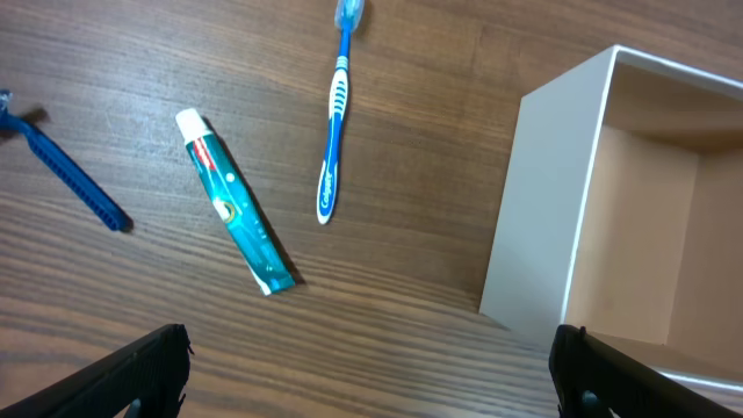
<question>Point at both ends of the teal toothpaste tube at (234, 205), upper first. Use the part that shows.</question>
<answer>(185, 110) and (280, 292)</answer>
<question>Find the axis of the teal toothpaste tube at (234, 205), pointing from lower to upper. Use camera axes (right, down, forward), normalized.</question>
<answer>x=-0.44, y=-0.89, z=-0.07</answer>
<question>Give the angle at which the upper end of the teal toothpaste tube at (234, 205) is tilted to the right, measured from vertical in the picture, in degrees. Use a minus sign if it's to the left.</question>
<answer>-28</answer>
